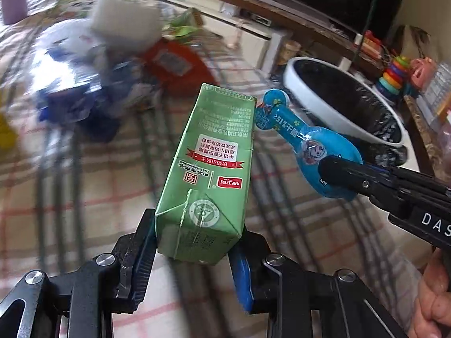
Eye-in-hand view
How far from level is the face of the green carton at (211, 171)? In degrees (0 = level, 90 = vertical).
5 degrees
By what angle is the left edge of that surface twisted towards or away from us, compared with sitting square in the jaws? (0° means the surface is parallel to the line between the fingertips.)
5 degrees towards
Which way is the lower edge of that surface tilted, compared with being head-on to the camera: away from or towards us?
towards
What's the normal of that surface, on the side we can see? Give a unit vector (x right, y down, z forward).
(0.21, -0.55, -0.81)
